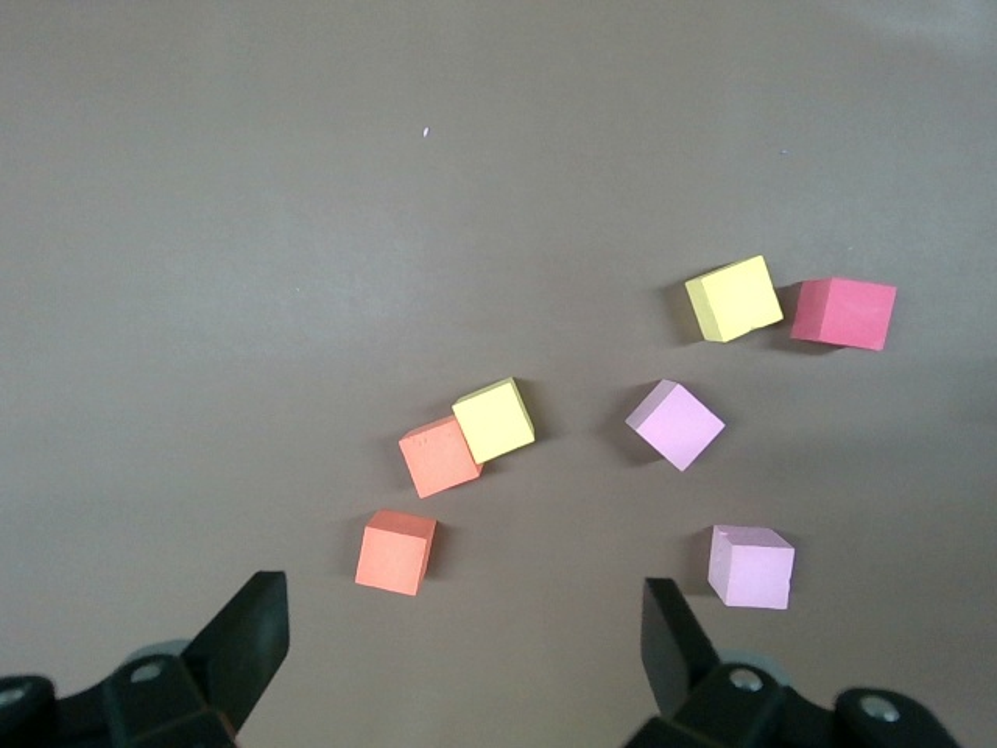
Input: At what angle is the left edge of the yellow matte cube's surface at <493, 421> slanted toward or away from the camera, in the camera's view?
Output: 2 degrees away
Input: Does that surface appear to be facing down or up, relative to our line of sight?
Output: down
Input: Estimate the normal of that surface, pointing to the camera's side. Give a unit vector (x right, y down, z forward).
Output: (-0.03, 0.08, -1.00)
